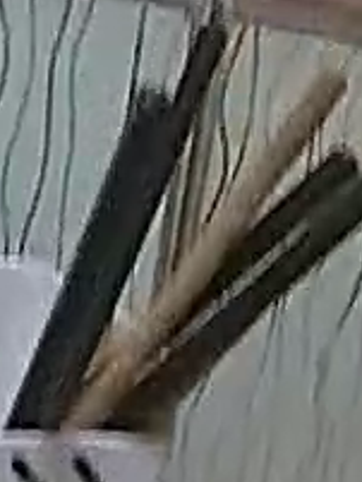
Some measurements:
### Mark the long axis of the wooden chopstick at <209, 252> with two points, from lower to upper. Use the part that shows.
<74, 430> and <341, 73>

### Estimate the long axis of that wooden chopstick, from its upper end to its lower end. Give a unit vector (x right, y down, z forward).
x=-0.60, y=0.80, z=0.06

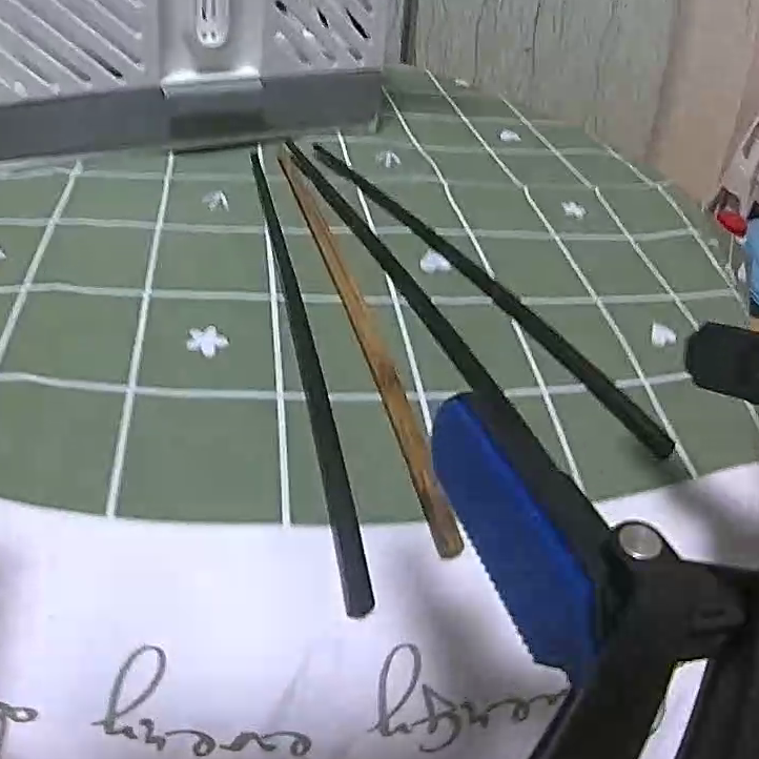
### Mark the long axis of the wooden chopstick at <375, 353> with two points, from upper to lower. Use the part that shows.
<283, 152> and <455, 556>

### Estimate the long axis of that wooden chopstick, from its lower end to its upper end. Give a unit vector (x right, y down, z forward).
x=-0.30, y=-0.72, z=0.63

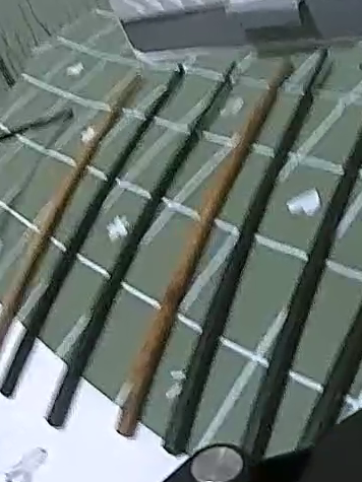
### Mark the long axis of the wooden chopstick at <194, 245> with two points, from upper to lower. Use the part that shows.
<286, 62> and <121, 434>

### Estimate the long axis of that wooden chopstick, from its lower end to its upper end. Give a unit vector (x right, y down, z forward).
x=0.39, y=-0.78, z=0.49

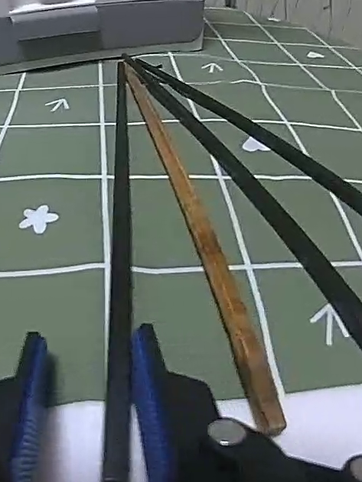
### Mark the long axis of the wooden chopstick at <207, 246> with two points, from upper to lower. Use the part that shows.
<125, 62> and <277, 434>

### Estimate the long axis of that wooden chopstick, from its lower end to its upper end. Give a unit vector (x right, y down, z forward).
x=-0.24, y=-0.67, z=0.71

